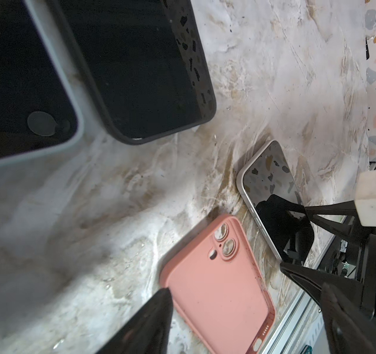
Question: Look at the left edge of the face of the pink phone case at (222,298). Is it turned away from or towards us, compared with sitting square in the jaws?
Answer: towards us

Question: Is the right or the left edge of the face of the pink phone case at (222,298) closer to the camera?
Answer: the left edge

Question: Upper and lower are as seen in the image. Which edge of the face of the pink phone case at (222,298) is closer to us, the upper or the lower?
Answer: the upper edge

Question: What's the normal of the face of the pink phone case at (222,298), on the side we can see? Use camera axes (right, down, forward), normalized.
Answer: [0.50, 0.08, -0.86]

